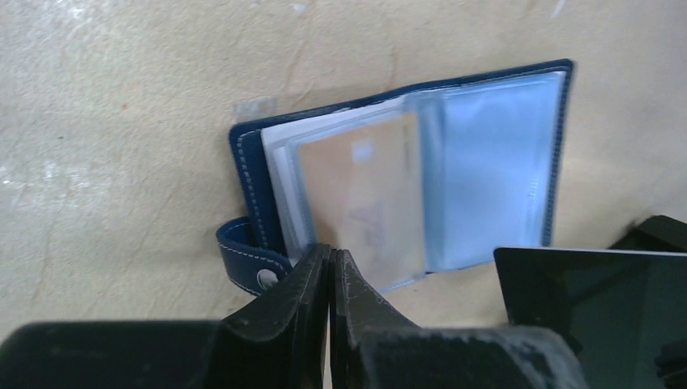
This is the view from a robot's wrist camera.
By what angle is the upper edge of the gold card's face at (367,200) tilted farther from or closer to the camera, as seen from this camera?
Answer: closer to the camera by 23°
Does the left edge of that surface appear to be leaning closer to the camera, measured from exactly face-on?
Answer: yes
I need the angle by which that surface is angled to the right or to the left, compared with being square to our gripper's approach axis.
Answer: to the right by 27°
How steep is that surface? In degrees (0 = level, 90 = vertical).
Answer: 5°
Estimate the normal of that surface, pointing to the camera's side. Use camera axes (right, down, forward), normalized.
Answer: x=0.41, y=0.33, z=-0.85
